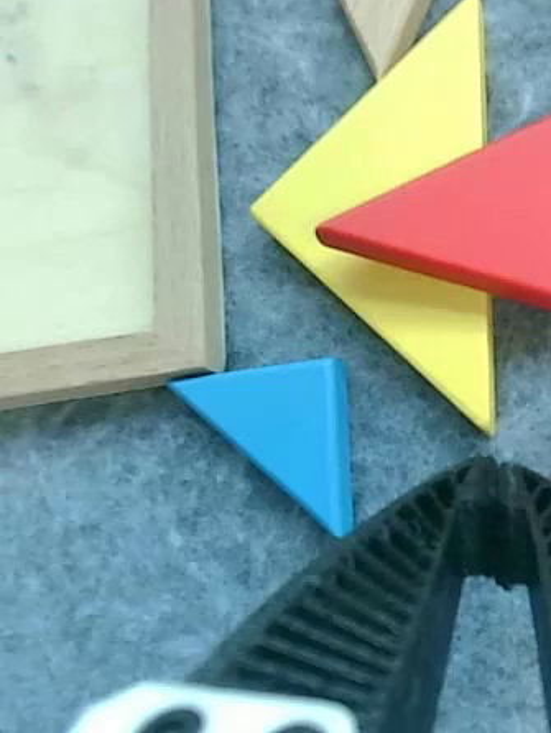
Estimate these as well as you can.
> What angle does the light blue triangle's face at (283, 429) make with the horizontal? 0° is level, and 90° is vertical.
2 degrees
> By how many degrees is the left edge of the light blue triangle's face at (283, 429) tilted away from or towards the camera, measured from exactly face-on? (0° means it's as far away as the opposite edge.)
21 degrees away from the camera
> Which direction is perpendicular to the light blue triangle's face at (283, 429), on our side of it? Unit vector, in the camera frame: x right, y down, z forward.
(-0.37, -0.20, -0.91)
